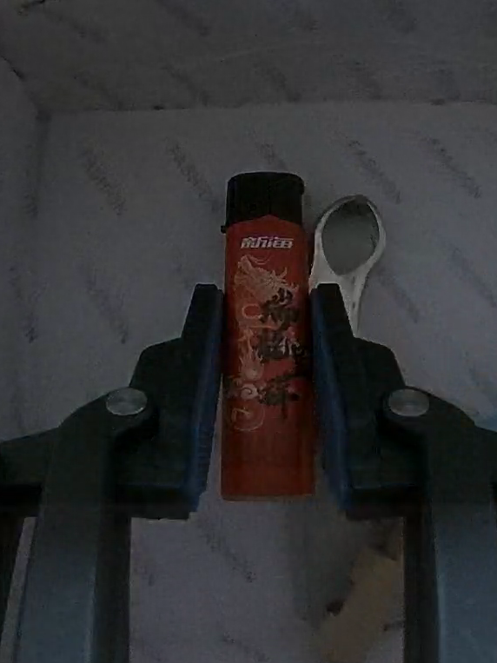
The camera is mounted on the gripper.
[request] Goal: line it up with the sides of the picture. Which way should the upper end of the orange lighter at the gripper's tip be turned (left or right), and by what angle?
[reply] turn it 2 deg right
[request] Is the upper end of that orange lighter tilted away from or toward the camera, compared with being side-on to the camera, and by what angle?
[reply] 15 deg away
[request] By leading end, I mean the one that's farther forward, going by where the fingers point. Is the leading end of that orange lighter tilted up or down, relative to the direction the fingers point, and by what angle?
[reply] 43 deg up
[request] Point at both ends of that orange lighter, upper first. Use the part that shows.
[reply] (263, 172) and (273, 500)
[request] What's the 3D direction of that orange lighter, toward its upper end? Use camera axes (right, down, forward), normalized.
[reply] x=-0.01, y=-0.97, z=0.24
